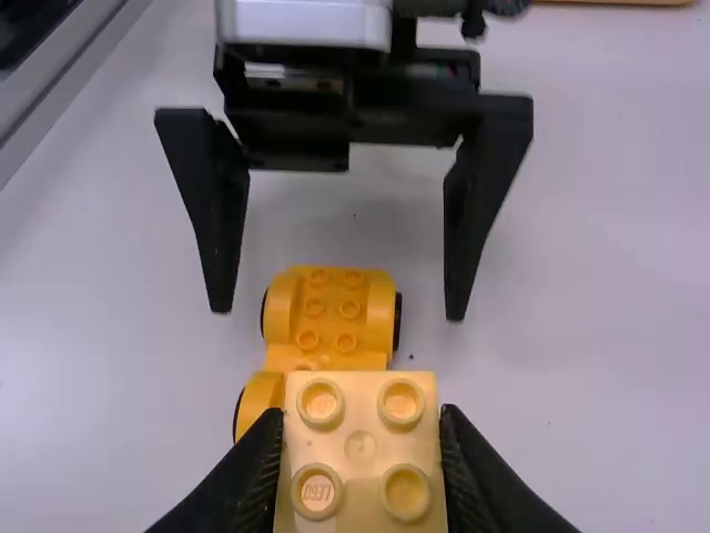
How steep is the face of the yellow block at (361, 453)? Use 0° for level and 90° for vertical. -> 7°
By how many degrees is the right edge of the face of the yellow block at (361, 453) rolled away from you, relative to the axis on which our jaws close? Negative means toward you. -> 0
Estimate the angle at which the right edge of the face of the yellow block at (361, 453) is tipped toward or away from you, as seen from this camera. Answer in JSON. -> {"direction": "none", "degrees": 0}
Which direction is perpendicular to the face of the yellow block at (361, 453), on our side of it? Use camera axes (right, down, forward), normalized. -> (-0.01, -0.46, -0.89)
